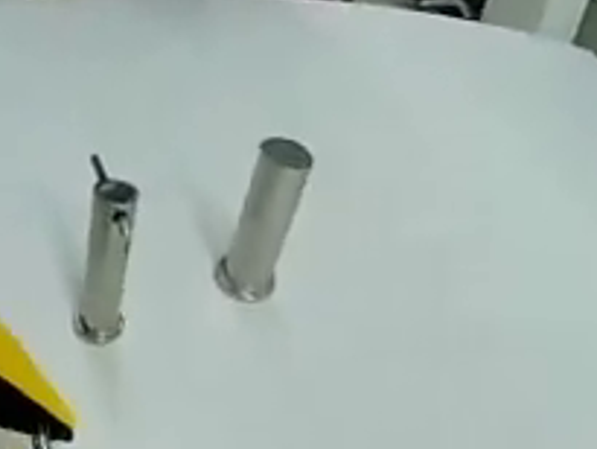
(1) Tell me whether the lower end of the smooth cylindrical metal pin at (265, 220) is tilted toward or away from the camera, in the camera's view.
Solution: Away
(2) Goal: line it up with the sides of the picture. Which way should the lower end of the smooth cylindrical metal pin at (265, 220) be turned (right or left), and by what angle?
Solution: Turn it right by 19°
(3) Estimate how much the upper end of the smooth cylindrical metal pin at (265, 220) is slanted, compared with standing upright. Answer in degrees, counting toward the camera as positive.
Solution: 0
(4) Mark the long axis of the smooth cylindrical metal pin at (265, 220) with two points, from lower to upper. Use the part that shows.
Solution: (236, 299) and (291, 140)
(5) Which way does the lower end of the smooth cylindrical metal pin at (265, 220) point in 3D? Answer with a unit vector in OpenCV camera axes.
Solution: x=-0.31, y=0.76, z=0.58
